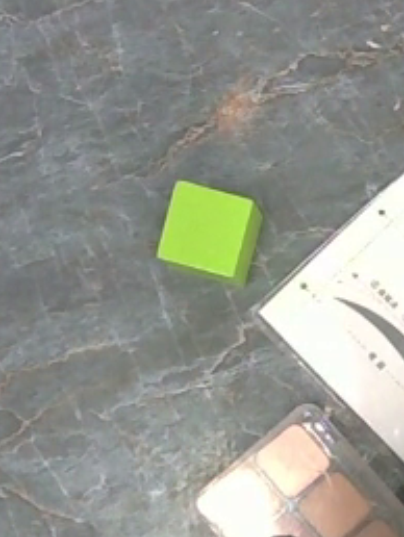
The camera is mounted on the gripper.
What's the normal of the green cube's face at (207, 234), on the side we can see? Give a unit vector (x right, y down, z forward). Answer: (-0.25, -0.13, -0.96)
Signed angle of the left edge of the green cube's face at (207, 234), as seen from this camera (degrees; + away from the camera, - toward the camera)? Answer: 14
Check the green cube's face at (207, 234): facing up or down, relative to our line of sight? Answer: Up
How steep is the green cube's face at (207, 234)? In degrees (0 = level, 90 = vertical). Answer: 5°
